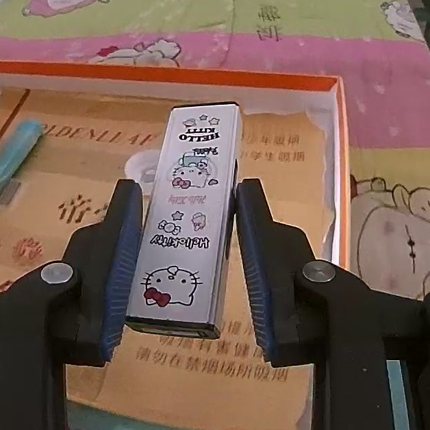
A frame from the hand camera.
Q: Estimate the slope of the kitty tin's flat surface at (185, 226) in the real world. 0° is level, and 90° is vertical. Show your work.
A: Normal (right, down, forward): [-0.14, -0.50, -0.86]
Up: [-0.06, -0.52, -0.85]
Result: 5°
